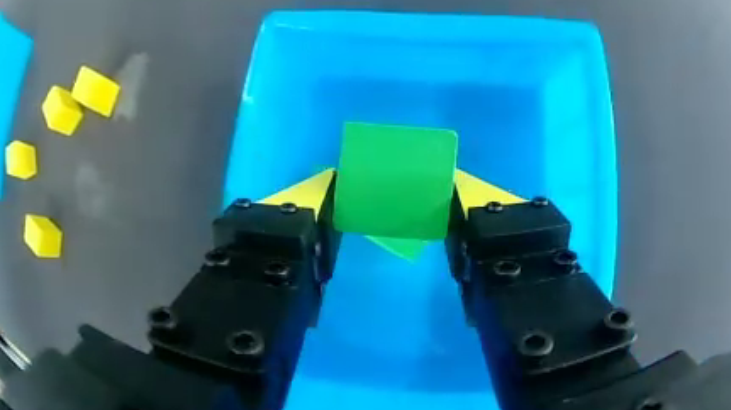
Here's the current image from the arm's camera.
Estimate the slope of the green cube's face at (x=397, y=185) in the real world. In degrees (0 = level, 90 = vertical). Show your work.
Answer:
Normal (right, down, forward): x=-0.12, y=0.16, z=-0.98
Up: x=-0.17, y=0.01, z=-0.99
Result: 9°
